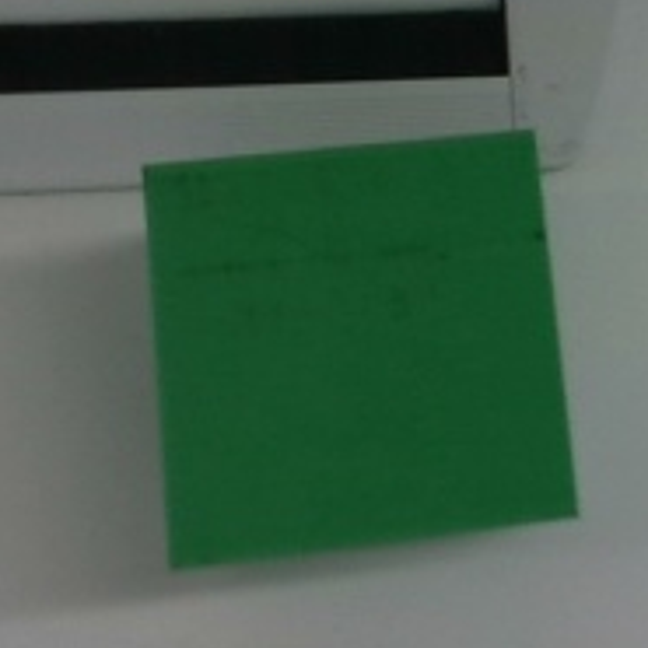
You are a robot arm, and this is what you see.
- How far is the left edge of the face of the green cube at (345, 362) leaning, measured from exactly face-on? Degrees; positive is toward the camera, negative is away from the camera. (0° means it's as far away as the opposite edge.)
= -2
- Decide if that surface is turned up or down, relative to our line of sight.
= Up
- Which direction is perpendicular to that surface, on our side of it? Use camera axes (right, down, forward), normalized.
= [-0.05, -0.18, -0.98]
